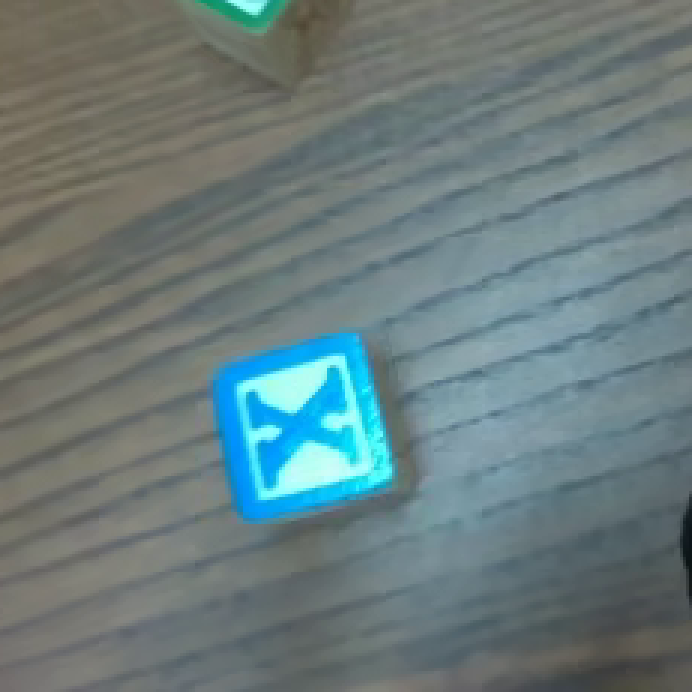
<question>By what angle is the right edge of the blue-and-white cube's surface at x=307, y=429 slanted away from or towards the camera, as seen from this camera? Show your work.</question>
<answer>Normal (right, down, forward): x=-0.17, y=-0.16, z=-0.97
Result: towards by 12°</answer>
